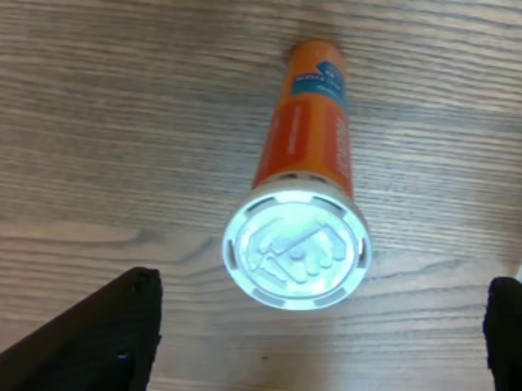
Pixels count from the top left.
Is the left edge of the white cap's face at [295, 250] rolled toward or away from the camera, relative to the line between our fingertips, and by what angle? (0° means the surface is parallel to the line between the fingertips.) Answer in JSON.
{"direction": "away", "degrees": 2}

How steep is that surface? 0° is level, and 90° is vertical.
2°

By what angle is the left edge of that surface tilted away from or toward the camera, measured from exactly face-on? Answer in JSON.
{"direction": "away", "degrees": 6}

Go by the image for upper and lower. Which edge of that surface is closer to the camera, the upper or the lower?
upper

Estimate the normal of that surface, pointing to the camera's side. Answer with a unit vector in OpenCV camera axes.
(-0.14, 0.56, -0.81)

